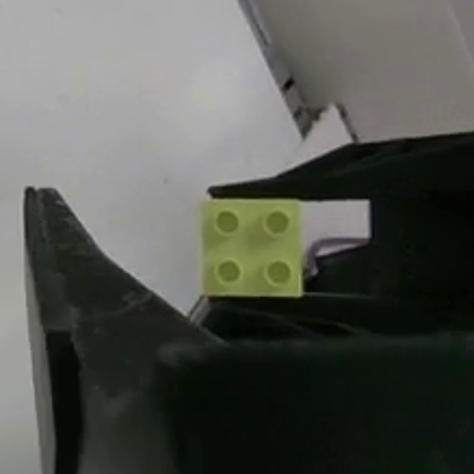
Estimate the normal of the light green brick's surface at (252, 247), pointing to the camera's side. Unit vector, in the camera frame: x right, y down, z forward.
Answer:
[0.13, 0.02, -0.99]
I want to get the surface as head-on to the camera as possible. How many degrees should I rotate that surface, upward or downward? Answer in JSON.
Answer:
{"turn": "up", "degrees": 2}
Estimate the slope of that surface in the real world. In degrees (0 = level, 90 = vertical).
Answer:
52 degrees
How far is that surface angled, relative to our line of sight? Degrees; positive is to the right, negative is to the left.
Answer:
9
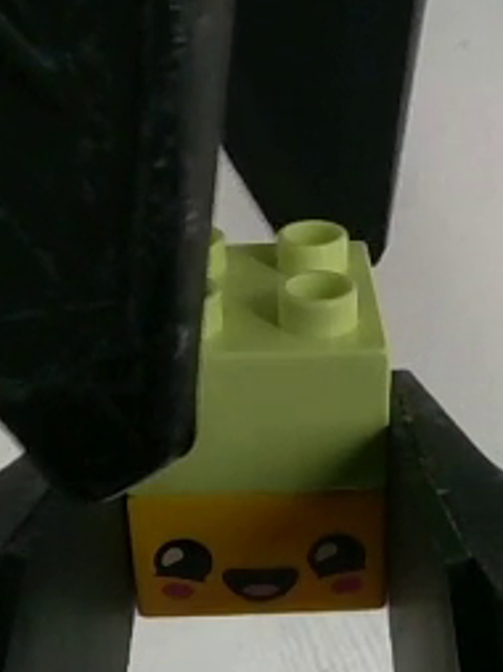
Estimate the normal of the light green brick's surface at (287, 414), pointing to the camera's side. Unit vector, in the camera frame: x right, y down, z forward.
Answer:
[0.00, 0.47, -0.88]
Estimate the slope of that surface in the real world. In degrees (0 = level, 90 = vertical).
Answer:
46 degrees
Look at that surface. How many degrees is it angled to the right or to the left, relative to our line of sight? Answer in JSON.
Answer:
{"direction": "right", "degrees": 2}
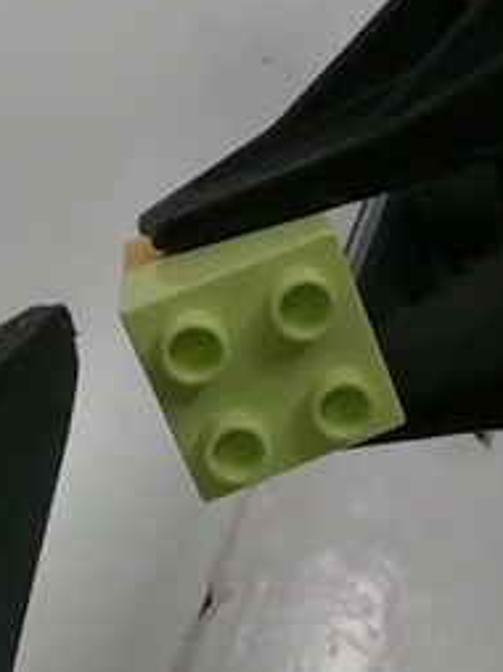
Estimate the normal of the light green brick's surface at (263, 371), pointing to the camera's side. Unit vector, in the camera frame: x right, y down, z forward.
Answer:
[0.12, 0.28, -0.95]
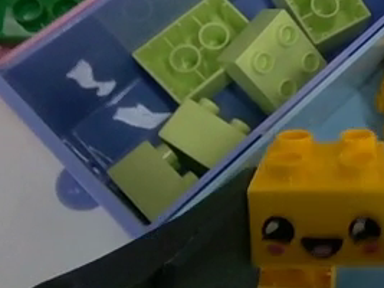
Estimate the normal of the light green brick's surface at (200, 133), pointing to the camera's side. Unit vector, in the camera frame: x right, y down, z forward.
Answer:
[-0.06, -0.27, -0.96]
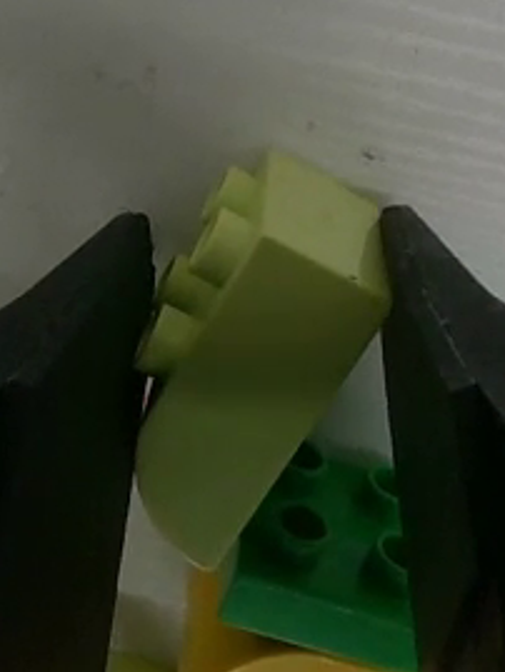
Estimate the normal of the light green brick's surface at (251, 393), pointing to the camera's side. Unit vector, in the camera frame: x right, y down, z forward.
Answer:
[-0.01, 0.47, -0.88]
